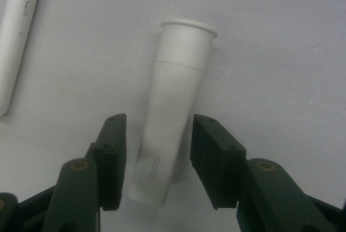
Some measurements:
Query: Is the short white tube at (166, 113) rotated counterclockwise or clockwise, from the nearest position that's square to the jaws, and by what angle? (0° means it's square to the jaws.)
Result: 11 degrees clockwise.
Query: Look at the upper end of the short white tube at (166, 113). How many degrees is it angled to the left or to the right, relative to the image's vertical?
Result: 13 degrees to the right.
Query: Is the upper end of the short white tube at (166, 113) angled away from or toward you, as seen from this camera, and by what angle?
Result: 11 degrees toward me.
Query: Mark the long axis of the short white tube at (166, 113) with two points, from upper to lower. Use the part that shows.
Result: (188, 19) and (146, 203)
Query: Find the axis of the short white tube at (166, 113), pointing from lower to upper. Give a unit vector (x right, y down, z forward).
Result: x=0.22, y=-0.96, z=-0.17
